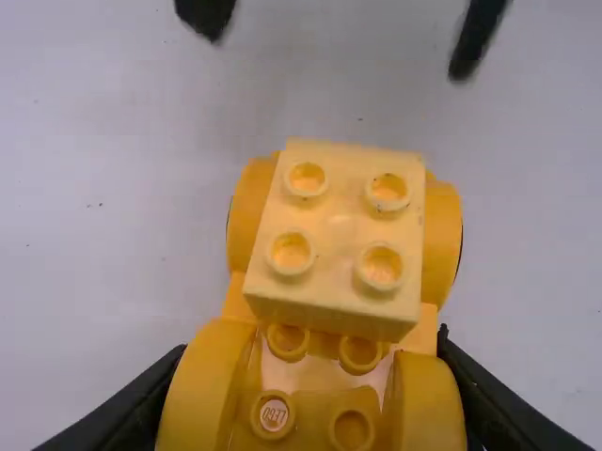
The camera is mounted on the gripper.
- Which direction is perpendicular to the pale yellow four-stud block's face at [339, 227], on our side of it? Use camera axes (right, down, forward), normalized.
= [-0.07, -0.44, -0.90]
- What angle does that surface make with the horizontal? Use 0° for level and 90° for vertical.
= 3°
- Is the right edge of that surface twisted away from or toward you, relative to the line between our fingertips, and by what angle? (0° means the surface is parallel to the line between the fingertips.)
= toward me by 3°
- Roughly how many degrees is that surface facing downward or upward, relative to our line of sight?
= upward by 26°
